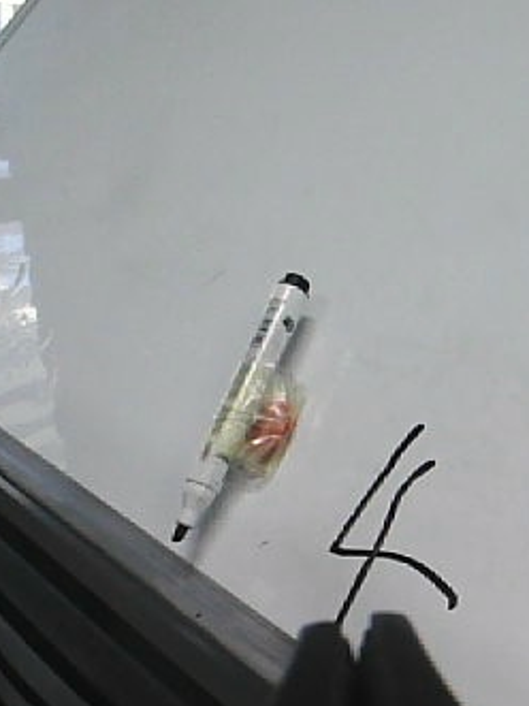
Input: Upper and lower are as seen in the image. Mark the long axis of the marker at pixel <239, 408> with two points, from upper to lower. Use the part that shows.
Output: <301, 276> and <175, 541>
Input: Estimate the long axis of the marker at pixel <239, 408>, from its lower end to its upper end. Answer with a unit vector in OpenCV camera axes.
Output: [0.40, -0.85, 0.34]
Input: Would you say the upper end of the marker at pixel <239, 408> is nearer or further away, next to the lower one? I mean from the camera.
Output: Further away
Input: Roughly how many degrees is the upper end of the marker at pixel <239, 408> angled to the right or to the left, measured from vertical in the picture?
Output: Right by 25 deg
